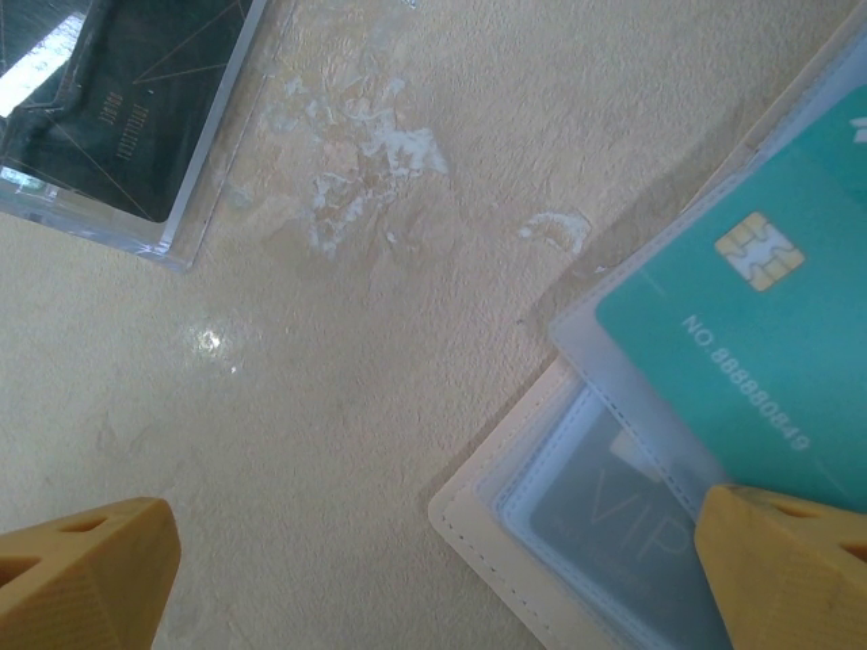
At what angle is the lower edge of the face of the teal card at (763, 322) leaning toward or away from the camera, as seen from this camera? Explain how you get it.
Normal (right, down, forward): x=-0.48, y=-0.09, z=-0.87
Result: Toward by 5°
